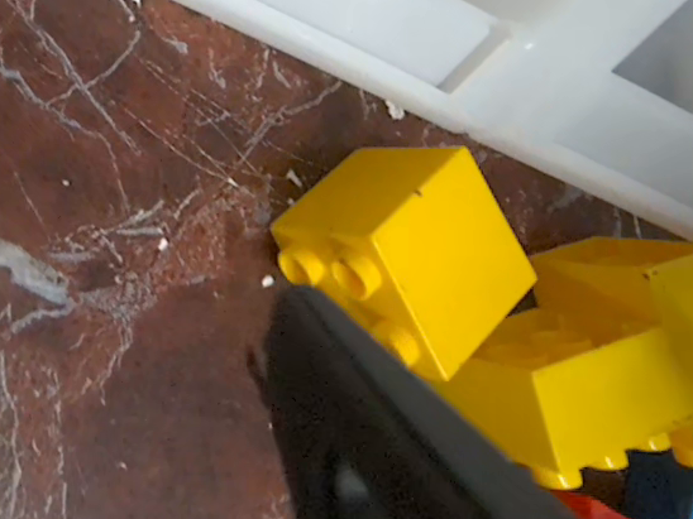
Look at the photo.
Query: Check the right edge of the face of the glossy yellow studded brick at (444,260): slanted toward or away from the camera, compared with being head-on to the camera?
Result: away
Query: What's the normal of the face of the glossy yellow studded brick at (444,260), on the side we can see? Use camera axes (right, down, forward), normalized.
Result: [0.70, 0.01, -0.71]
